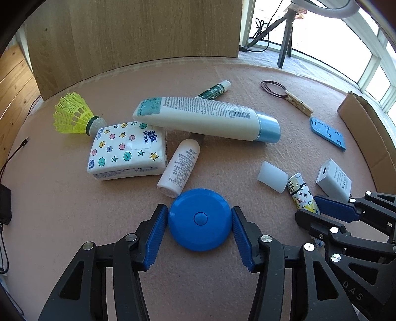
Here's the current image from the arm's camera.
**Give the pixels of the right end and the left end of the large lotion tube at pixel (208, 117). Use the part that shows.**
(281, 134) and (133, 108)

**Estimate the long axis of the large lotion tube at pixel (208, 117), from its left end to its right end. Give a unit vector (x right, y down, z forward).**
[0.98, 0.12, 0.15]

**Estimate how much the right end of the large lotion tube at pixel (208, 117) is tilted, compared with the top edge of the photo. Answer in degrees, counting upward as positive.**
-10

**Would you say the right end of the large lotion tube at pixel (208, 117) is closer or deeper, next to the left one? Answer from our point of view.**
deeper

